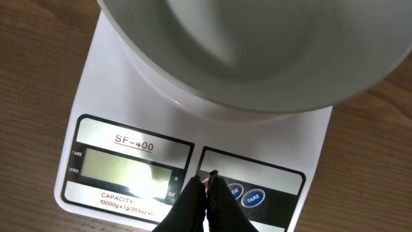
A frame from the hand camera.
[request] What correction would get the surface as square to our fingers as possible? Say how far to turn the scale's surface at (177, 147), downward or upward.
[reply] turn it 20° down
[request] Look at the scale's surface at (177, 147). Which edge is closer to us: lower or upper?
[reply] upper
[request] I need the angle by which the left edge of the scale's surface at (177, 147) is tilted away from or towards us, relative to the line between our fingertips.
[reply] 4° towards
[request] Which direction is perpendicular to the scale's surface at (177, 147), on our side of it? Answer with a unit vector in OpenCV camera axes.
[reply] [0.06, 0.10, -0.99]
